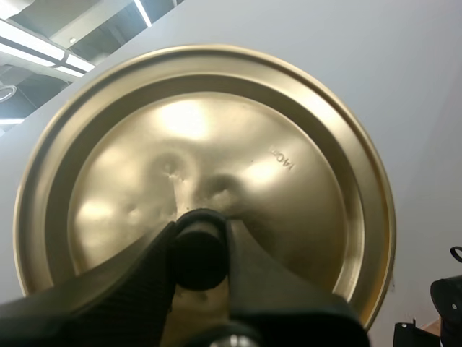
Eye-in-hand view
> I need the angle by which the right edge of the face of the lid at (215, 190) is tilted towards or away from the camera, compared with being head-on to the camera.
5 degrees towards the camera
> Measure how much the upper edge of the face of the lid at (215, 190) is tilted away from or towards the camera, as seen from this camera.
7 degrees towards the camera
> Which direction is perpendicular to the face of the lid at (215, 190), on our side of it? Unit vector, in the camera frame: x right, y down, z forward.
x=-0.02, y=0.05, z=-1.00
